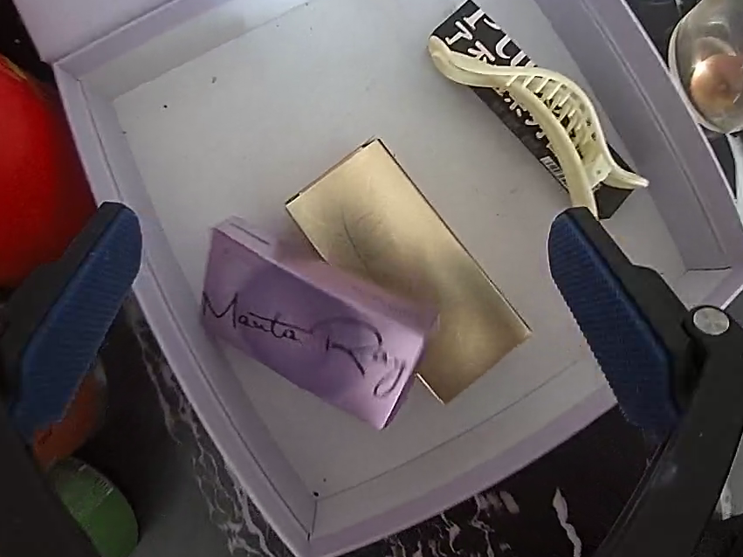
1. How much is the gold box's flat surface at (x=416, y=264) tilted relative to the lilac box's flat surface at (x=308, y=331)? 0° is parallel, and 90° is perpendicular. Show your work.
Normal (right, down, forward): [0.09, 0.06, -0.99]
Other normal: [-0.34, 0.32, -0.88]
Result: 30°
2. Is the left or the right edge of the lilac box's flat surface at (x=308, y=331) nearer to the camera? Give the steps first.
Normal (right, down, forward): [-0.34, 0.32, -0.88]
Result: Right
